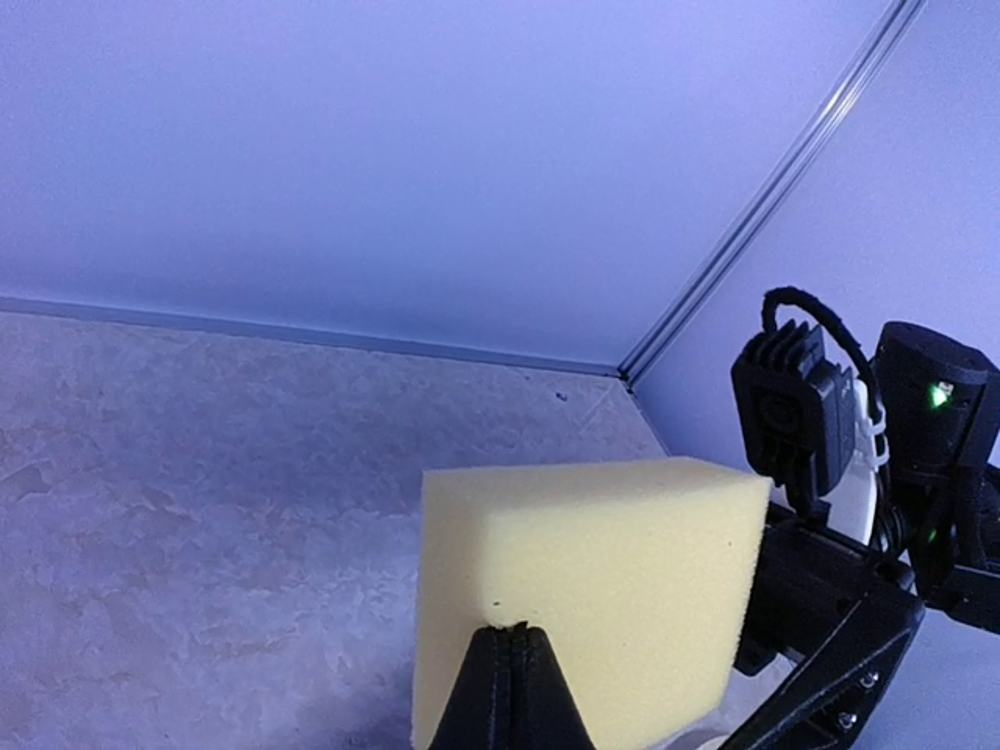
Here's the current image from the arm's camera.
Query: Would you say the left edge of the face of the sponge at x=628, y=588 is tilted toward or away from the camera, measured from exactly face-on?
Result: Toward
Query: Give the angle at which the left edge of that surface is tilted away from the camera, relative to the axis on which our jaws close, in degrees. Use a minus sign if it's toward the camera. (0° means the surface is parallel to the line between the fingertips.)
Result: -30
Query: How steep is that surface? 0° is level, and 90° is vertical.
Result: 48°
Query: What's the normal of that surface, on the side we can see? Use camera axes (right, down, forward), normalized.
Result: (0.49, 0.05, -0.87)
